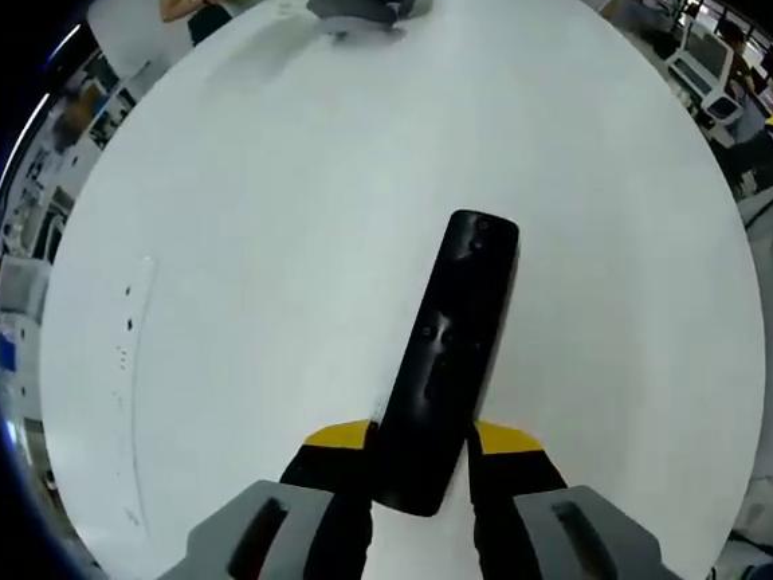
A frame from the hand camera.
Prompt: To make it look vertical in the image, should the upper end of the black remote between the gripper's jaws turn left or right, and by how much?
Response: Turn it 17° left

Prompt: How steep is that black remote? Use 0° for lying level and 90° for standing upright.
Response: 2°

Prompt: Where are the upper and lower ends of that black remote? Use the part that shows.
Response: x=489, y=214 and x=397, y=509

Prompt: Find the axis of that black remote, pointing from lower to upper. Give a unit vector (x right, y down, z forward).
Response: x=0.35, y=-0.90, z=0.25

